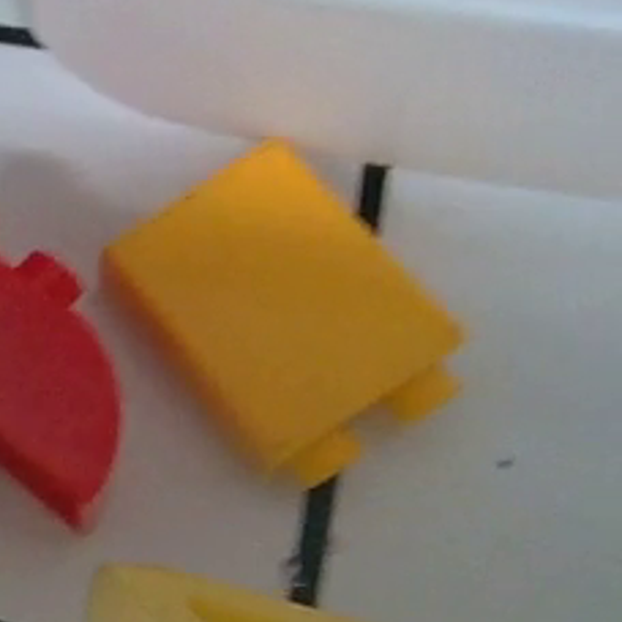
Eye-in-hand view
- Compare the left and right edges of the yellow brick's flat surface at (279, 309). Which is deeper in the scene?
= right
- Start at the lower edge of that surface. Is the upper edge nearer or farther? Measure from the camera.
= farther
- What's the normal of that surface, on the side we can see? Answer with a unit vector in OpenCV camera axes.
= (0.18, -0.30, -0.94)
